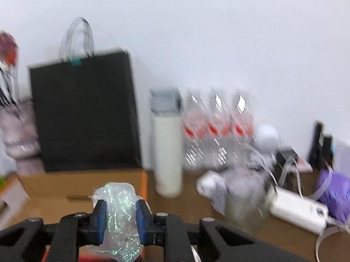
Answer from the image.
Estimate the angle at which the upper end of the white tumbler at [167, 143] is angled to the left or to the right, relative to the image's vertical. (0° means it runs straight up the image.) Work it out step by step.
Ends: upper [164, 89]; lower [169, 198]
Result: 3 deg to the left

